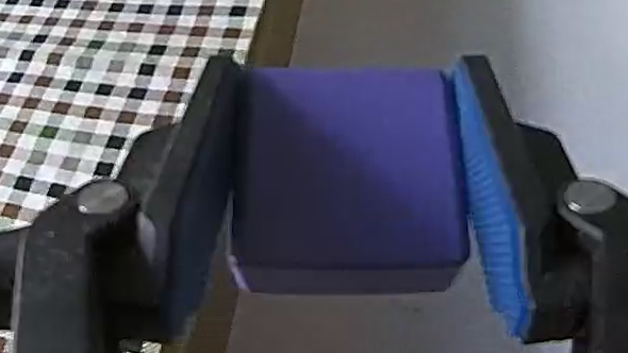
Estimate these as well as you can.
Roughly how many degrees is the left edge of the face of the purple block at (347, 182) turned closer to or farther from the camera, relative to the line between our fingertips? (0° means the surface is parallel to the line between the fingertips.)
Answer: 1 deg farther.
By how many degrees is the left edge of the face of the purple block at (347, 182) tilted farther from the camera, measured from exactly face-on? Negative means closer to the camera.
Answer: 0
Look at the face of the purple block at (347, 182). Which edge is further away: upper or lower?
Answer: Upper.
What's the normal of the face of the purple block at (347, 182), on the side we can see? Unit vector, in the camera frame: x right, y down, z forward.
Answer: x=-0.05, y=-0.31, z=-0.95
